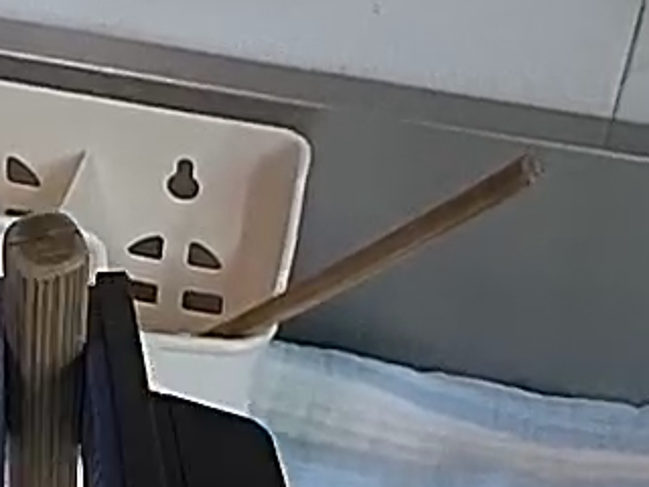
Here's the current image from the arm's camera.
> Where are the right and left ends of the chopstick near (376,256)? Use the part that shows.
(538,164) and (210,342)
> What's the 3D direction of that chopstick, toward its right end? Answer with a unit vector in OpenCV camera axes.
[0.60, -0.34, -0.72]
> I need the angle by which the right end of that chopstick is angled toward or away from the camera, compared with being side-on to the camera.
Toward the camera by 46 deg
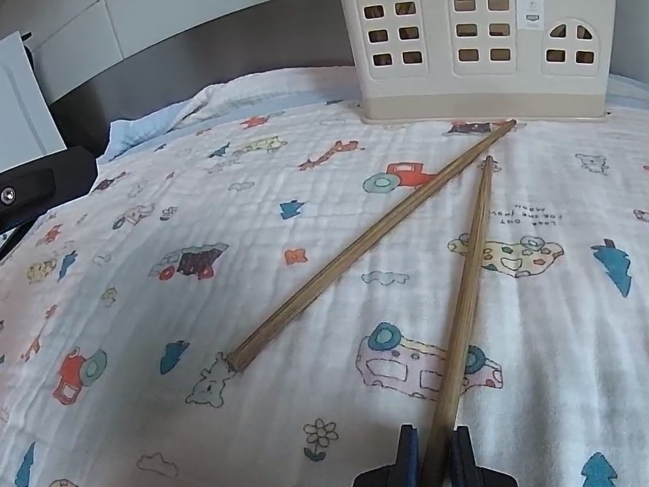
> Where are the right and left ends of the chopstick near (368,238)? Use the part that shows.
(516,122) and (231,367)
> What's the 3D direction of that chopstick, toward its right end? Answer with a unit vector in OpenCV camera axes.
[0.70, -0.58, 0.42]
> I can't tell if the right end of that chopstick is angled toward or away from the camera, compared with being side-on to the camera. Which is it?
Away from the camera
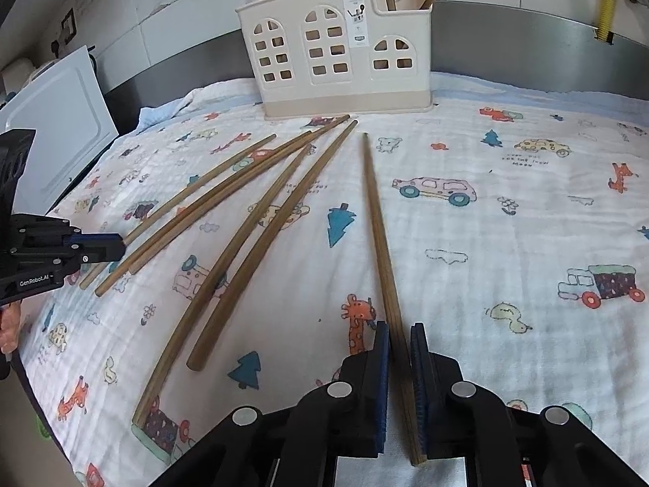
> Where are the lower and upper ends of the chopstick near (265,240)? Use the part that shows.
(192,370) and (356,119)
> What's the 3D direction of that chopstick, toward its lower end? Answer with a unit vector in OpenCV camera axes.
[-0.40, 0.74, -0.54]
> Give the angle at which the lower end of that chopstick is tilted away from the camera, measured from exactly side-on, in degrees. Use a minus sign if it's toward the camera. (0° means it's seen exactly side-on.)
-36
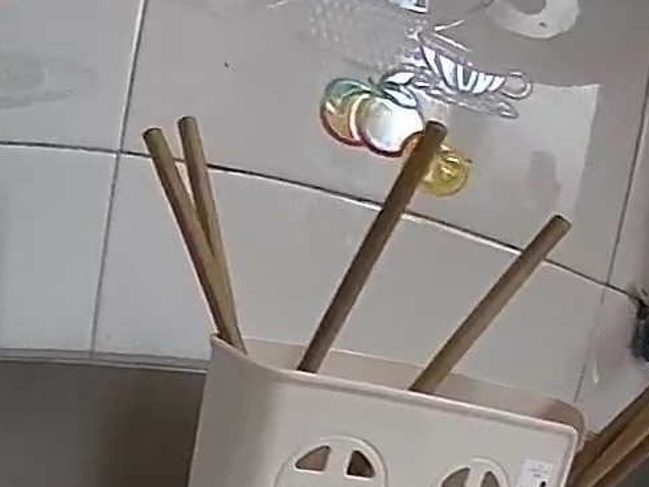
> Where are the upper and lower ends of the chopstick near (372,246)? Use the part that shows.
(439,122) and (305,373)
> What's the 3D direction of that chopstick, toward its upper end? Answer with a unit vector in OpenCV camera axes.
[0.38, -0.81, -0.44]
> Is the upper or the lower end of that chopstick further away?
The lower end
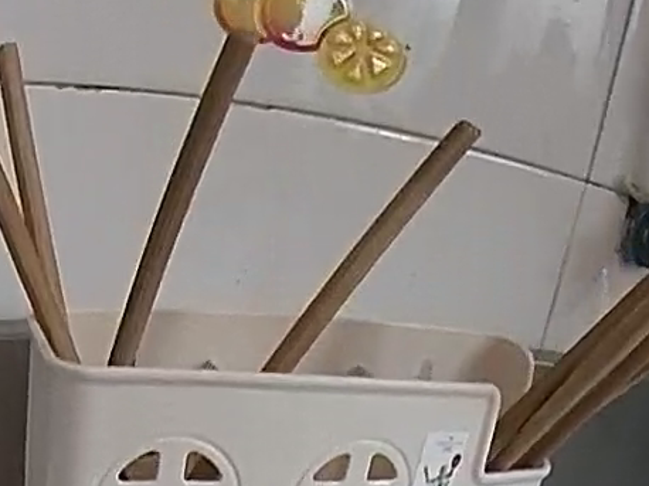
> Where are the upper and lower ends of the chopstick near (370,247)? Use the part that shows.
(472,123) and (271,375)
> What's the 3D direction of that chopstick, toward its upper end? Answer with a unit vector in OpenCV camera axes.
[0.59, -0.80, -0.03]
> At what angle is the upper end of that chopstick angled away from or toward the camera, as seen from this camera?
0 deg
